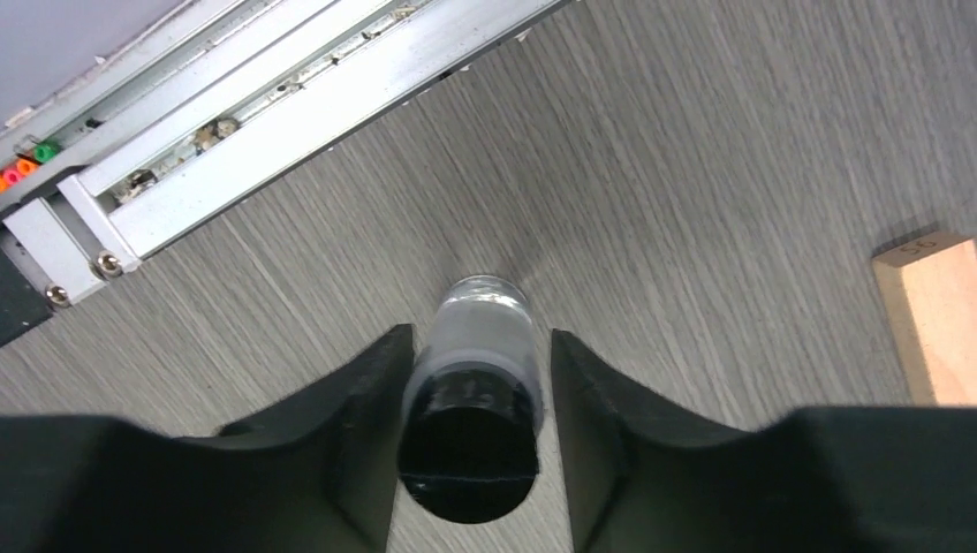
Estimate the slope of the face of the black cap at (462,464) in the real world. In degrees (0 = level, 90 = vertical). 4 deg.
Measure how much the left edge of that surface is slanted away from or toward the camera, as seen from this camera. 6 deg away from the camera.
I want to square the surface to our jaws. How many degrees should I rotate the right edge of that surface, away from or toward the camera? Turn it 2 deg away from the camera.
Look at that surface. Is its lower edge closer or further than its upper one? Further.
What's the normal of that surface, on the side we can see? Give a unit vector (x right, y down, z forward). x=-0.04, y=0.18, z=-0.98
